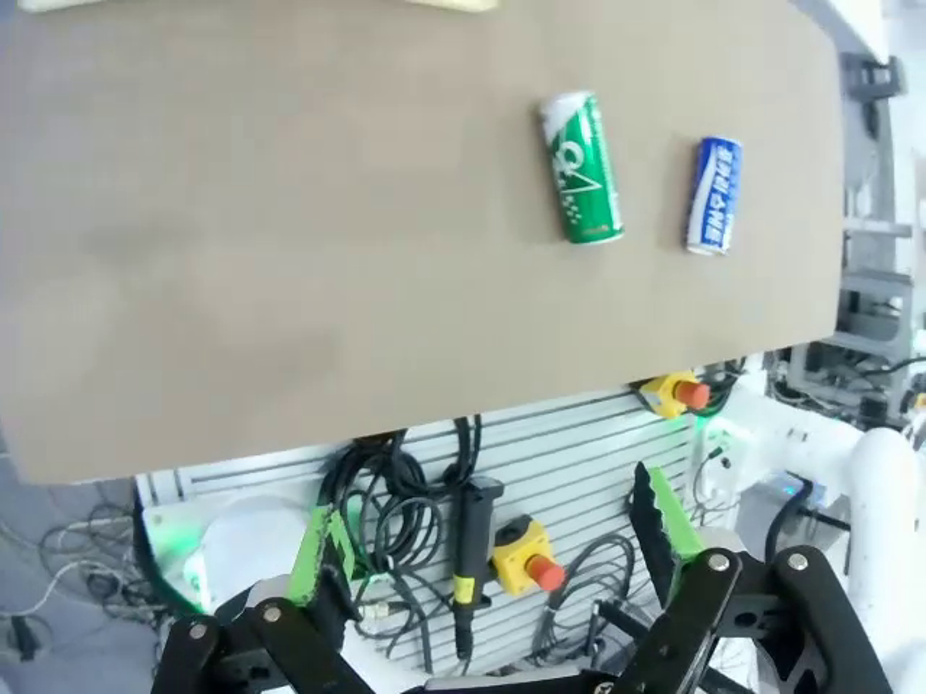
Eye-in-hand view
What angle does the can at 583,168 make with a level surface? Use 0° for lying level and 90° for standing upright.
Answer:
1°.
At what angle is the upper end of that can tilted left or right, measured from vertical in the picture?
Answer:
Left by 13°.
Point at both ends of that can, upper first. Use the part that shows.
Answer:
564,94 and 600,243
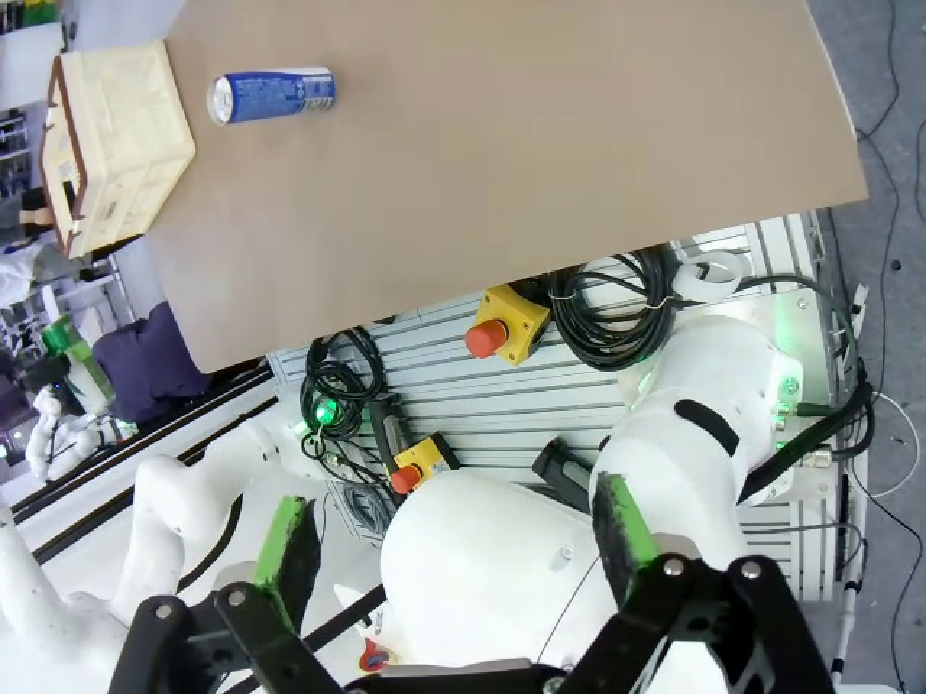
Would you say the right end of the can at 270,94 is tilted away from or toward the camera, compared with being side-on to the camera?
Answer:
Away from the camera.
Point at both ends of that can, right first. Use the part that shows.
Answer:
334,86 and 207,105
